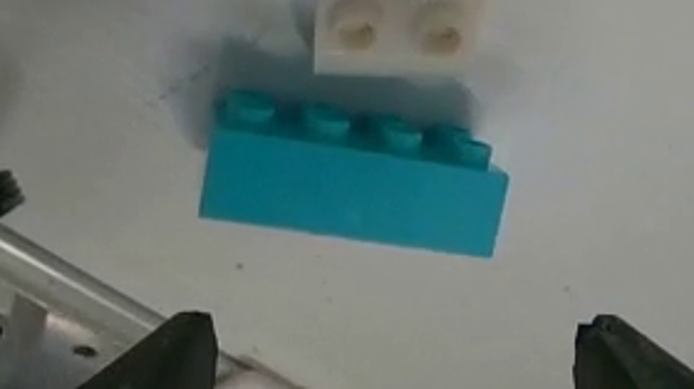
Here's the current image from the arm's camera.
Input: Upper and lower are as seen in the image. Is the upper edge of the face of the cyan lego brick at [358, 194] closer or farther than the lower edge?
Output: closer
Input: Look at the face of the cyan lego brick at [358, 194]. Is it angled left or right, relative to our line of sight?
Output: right
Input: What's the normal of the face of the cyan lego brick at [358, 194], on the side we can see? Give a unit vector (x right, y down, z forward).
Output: [0.14, 0.23, -0.96]
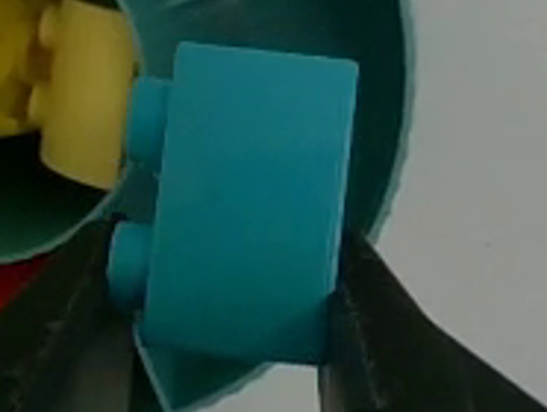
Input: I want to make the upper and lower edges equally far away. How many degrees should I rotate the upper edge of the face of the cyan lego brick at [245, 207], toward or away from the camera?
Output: 0 degrees
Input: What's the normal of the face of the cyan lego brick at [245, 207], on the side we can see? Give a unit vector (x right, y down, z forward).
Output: [-0.04, 0.00, -1.00]
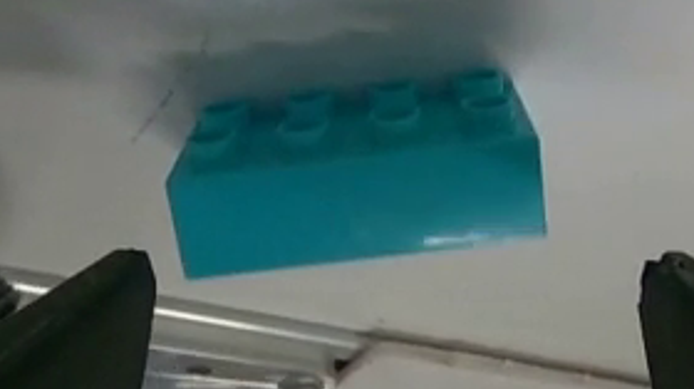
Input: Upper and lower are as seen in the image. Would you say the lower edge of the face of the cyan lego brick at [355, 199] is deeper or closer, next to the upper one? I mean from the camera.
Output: deeper
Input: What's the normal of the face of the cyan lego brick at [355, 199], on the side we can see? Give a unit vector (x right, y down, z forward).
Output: [-0.03, 0.37, -0.93]
